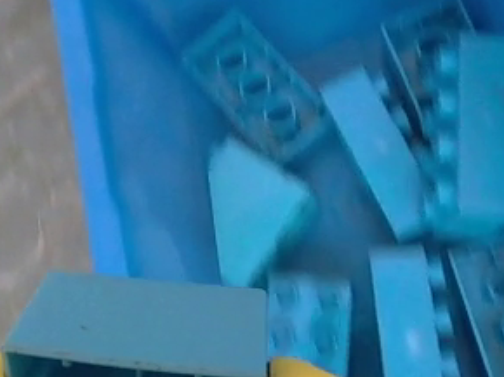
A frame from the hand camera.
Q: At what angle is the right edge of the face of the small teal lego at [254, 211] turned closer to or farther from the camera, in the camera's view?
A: 9 degrees closer
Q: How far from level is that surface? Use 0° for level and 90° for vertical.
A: 2 degrees
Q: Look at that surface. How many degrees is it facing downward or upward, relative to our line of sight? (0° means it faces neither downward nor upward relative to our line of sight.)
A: 9 degrees up
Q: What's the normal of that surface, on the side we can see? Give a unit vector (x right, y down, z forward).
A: [-0.16, -0.19, -0.97]
